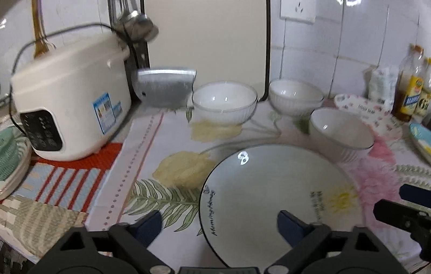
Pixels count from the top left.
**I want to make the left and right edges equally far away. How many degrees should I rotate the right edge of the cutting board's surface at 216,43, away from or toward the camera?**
Turn it 4° away from the camera.

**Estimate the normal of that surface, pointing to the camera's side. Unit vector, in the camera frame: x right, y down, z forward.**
(-0.07, 0.48, -0.88)

